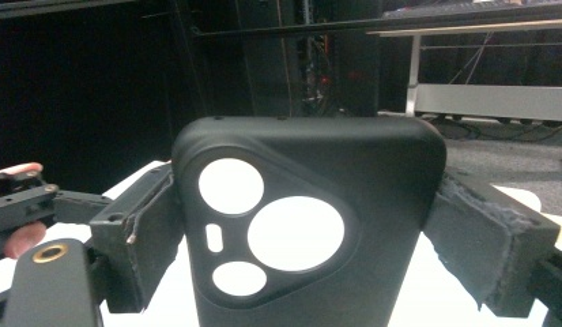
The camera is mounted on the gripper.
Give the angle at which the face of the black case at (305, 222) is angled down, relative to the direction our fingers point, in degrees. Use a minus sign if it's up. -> 3
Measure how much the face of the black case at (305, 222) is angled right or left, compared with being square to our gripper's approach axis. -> Right by 1°
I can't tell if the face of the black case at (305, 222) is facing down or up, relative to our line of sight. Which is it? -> Down
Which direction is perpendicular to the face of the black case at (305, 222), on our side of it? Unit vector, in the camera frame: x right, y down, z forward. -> x=0.05, y=0.35, z=-0.94
